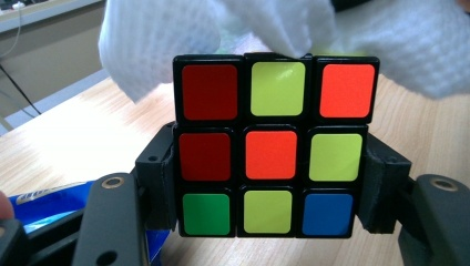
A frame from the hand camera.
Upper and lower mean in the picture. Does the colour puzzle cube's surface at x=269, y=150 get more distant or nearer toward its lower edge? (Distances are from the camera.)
more distant
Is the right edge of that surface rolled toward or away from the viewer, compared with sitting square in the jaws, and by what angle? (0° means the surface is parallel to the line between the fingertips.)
2 deg toward the viewer
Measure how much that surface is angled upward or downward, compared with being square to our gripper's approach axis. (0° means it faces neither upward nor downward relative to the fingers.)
5 deg upward
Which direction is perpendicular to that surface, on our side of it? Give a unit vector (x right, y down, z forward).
x=-0.03, y=0.22, z=-0.98
